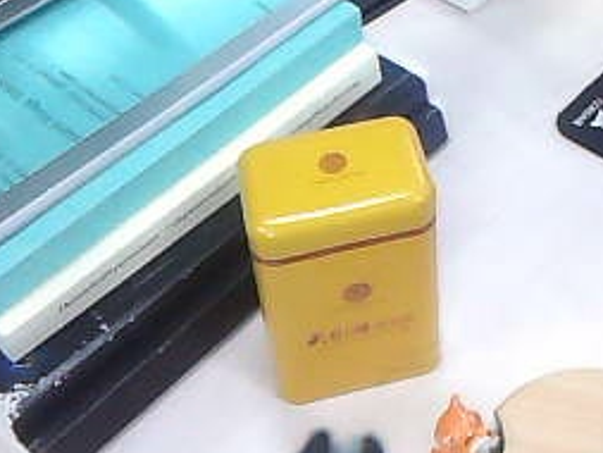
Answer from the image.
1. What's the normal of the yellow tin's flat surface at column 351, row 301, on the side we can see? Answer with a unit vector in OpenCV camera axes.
x=0.15, y=0.75, z=-0.64
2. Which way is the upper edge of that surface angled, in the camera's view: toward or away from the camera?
toward
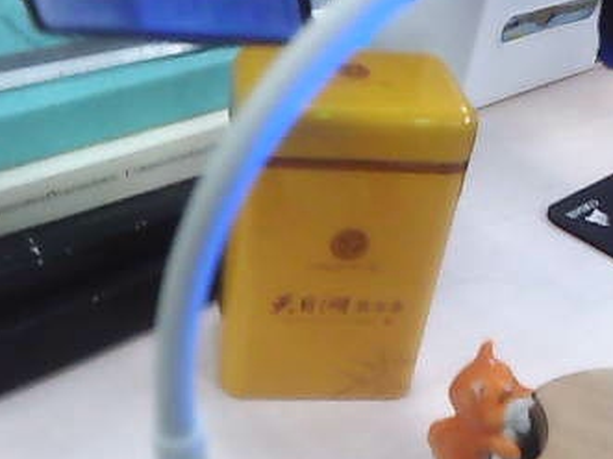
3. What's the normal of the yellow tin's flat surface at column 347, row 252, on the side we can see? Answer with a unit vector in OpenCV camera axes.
x=0.10, y=0.57, z=-0.82
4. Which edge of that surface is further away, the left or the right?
right
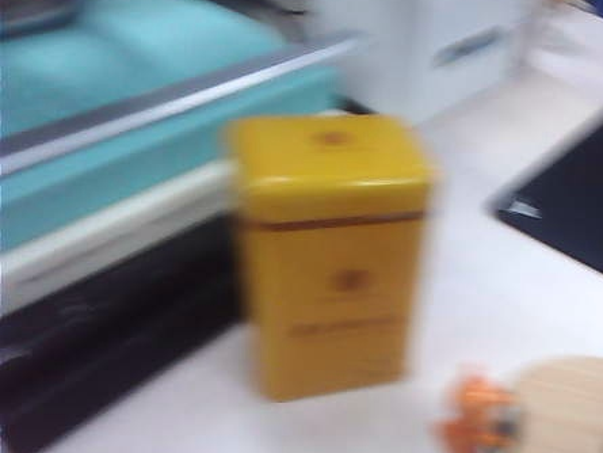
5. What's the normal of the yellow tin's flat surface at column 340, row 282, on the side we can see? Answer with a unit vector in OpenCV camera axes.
x=0.15, y=0.59, z=-0.79
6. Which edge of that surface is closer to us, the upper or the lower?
upper
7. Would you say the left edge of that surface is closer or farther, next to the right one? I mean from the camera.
closer
